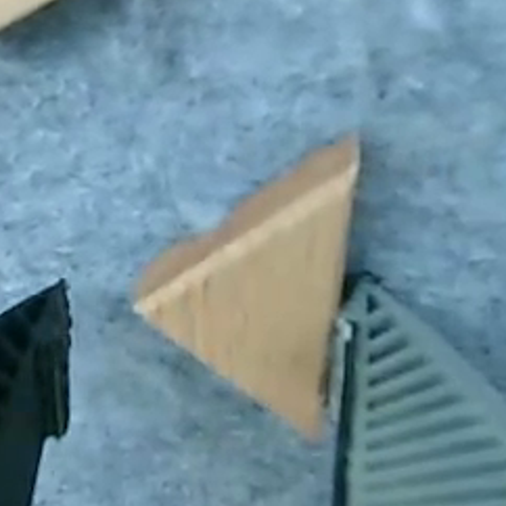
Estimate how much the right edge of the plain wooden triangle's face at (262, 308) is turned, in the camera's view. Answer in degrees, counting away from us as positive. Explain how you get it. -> Normal (right, down, forward): (-0.01, 0.62, -0.78)
Result: 0
